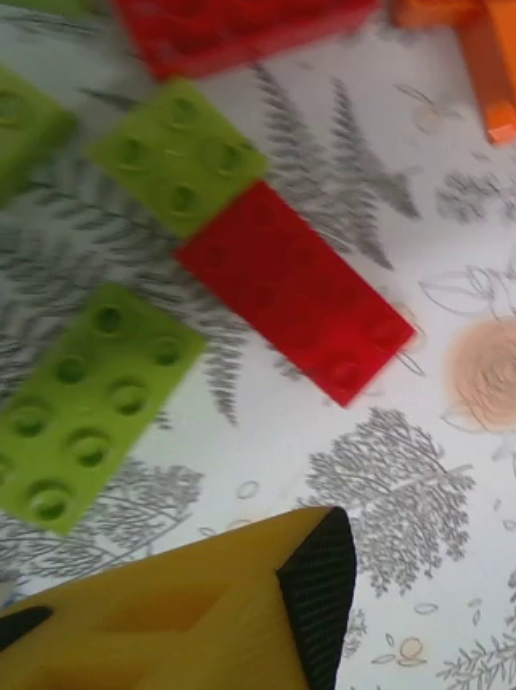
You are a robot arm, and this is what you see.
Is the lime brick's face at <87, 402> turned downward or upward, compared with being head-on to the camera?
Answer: Down
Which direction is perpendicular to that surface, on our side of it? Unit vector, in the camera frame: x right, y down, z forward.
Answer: (0.00, 0.09, -1.00)
